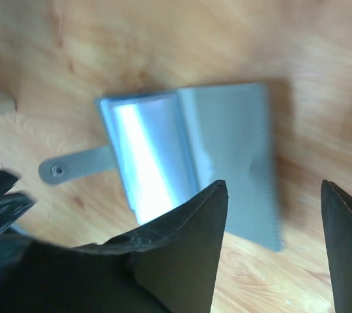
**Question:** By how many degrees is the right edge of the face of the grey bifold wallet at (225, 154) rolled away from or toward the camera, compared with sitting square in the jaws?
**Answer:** 24 degrees toward the camera

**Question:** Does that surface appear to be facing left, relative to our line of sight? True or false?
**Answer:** true

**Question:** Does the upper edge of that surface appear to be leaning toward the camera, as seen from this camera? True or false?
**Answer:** true

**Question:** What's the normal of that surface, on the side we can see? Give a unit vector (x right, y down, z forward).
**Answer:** [-0.68, 0.27, -0.68]

